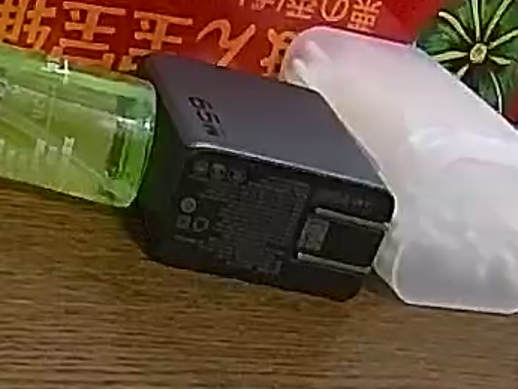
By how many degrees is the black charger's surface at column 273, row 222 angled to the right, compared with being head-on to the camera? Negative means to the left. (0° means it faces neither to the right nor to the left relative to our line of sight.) 21
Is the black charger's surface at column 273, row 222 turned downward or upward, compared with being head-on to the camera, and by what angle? downward by 29°
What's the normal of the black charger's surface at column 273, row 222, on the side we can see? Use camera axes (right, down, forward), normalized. x=0.32, y=0.43, z=-0.84
